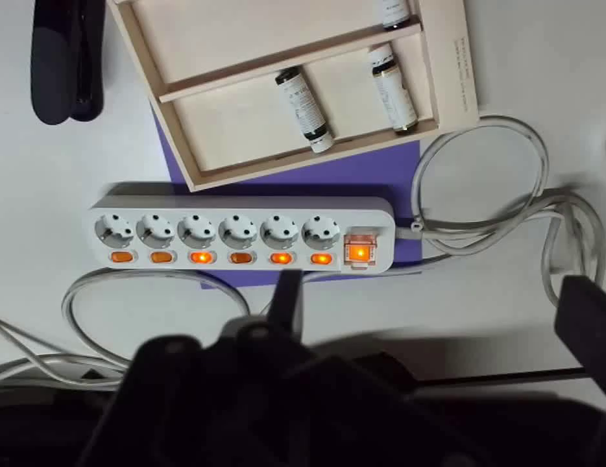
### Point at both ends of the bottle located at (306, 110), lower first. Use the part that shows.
(325, 150) and (286, 69)

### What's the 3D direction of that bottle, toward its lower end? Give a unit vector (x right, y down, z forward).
x=0.45, y=0.81, z=0.38

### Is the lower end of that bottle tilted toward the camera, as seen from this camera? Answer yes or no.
no

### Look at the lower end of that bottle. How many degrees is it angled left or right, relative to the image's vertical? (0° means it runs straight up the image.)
right by 26°

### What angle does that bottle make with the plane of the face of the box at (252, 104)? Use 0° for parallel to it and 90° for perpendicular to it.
1°

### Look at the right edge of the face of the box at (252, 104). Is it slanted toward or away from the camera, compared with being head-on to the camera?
toward the camera

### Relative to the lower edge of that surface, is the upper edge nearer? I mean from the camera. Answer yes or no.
yes

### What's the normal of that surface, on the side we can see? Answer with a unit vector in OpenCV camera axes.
x=-0.10, y=0.45, z=-0.89

